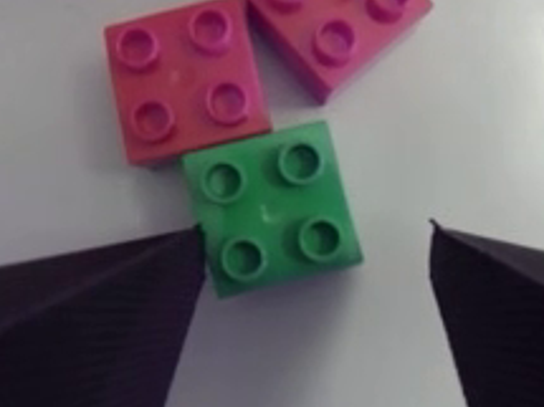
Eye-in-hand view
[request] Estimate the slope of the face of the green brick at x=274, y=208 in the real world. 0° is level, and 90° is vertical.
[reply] 5°
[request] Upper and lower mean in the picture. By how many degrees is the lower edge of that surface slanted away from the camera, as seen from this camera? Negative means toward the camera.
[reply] 3
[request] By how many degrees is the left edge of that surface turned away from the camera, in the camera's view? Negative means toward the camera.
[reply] 5
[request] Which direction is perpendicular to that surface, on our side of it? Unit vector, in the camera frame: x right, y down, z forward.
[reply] (-0.10, 0.04, -0.99)
